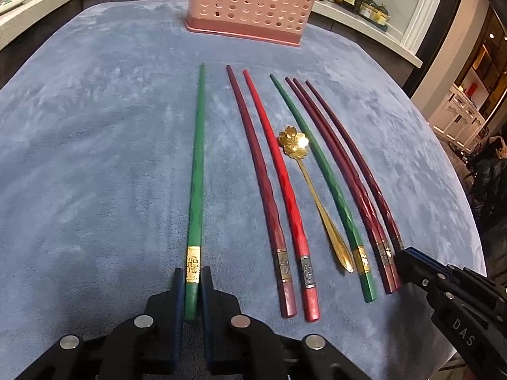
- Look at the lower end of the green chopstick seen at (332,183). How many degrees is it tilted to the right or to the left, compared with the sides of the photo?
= 24 degrees right.
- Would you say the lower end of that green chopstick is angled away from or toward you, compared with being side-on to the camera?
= Toward.
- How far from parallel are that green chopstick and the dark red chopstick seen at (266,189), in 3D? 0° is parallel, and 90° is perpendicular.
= 4 degrees.
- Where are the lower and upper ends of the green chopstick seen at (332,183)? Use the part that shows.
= (372,301) and (270,74)
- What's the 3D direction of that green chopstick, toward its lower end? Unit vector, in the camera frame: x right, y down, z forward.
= [0.25, 0.84, -0.49]
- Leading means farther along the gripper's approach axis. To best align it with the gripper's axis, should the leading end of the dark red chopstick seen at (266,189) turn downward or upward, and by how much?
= Turn it 47 degrees down.
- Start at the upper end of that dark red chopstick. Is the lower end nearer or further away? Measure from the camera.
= Nearer.
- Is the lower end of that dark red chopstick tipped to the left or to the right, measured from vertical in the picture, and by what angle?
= 14 degrees right.
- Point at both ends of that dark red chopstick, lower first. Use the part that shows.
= (289,317) and (227,65)
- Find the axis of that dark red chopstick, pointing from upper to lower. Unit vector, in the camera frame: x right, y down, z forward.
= [0.18, 0.84, -0.50]
